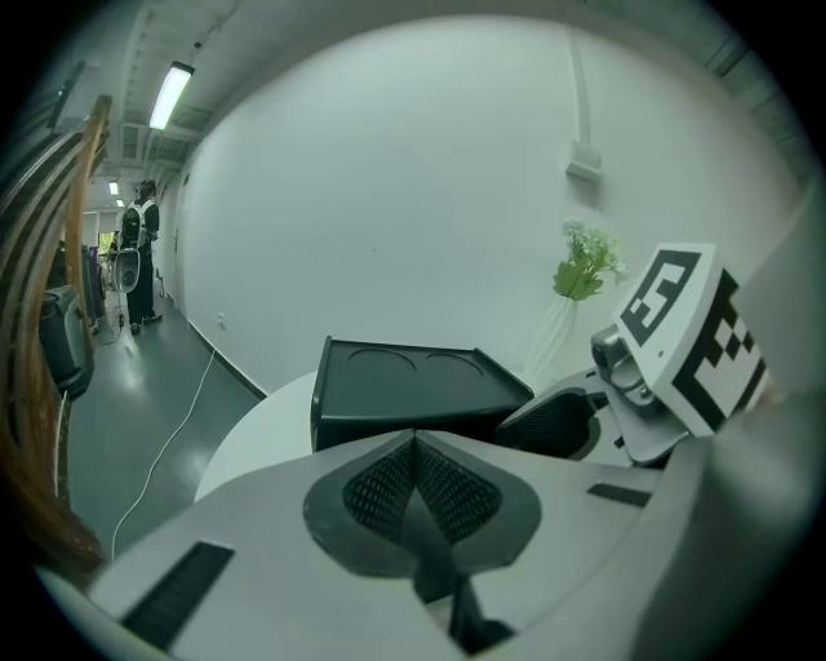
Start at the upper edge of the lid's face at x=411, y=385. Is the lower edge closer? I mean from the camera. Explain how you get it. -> Normal (right, down, forward): [0.21, -0.92, -0.32]
Result: Yes.
